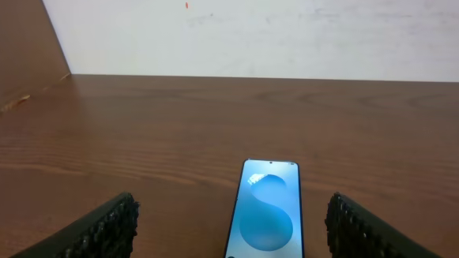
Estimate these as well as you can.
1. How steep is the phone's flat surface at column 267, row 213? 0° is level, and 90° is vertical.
0 deg
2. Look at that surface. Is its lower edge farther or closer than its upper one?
Closer
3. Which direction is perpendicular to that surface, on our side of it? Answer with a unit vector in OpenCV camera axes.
[-0.06, -0.82, -0.56]
